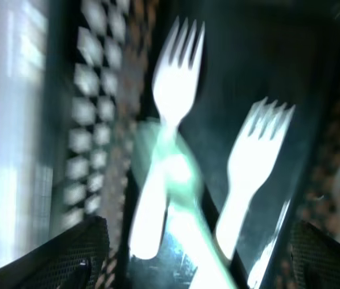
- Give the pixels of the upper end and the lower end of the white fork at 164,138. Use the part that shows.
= 187,19 and 140,258
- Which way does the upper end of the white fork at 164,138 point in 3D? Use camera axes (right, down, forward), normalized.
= x=0.19, y=-0.94, z=-0.30
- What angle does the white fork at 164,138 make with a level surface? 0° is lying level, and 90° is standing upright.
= 2°
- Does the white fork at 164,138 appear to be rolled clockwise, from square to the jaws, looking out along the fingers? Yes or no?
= Yes
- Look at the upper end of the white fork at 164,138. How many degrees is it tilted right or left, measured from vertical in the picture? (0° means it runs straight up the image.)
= 11° right
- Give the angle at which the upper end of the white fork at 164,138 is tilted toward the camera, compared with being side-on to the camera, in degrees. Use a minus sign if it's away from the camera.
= 20
